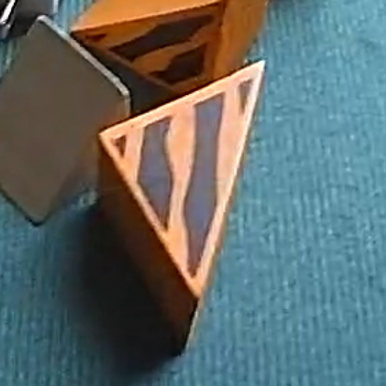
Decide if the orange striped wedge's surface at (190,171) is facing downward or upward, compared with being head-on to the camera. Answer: up
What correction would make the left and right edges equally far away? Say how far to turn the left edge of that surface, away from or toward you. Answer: turn it 9° away from me
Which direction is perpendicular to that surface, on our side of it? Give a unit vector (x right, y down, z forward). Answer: [0.13, -0.44, -0.89]
